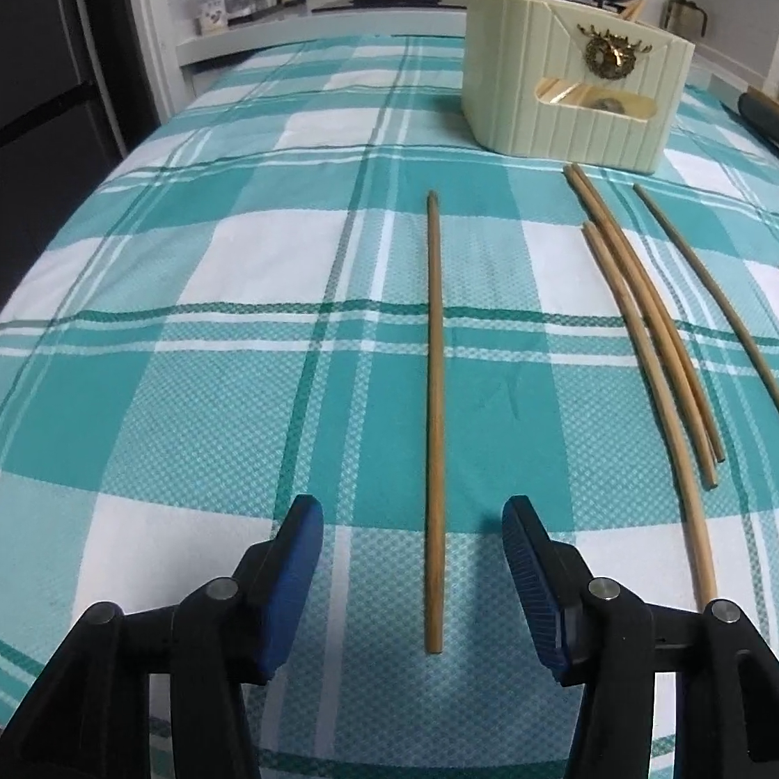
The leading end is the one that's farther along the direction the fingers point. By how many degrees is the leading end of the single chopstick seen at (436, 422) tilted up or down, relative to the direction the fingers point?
up by 41°
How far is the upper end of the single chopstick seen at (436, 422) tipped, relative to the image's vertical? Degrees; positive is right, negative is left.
0
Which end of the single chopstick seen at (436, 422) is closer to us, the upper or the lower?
lower
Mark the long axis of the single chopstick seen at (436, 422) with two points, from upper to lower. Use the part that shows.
(433, 191) and (433, 654)
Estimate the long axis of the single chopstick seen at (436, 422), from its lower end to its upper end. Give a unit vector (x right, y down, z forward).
[0.06, -0.82, 0.57]
